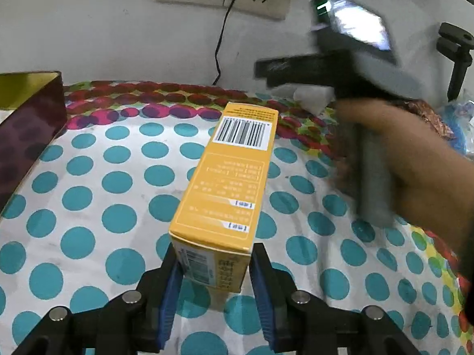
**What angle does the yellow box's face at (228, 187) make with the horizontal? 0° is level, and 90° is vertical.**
11°

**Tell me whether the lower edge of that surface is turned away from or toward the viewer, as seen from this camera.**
toward

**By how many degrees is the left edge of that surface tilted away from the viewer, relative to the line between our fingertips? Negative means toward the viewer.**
1

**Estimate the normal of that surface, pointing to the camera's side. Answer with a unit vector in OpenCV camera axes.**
x=0.07, y=-0.65, z=-0.76

